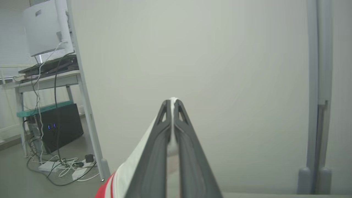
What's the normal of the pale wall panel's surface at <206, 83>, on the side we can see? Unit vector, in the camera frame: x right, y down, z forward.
[-0.23, 0.23, -0.95]
